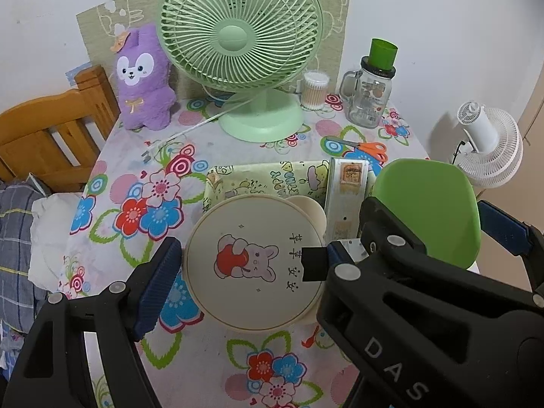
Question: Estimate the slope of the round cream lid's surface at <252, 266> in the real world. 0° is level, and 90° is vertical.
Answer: 11 deg.

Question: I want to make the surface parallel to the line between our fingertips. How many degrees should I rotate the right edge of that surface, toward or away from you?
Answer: Turn it 4 deg away from me.

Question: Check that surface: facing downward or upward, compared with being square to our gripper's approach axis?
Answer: Up.

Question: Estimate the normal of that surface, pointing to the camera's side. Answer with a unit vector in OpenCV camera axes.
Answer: (0.02, -0.36, -0.93)

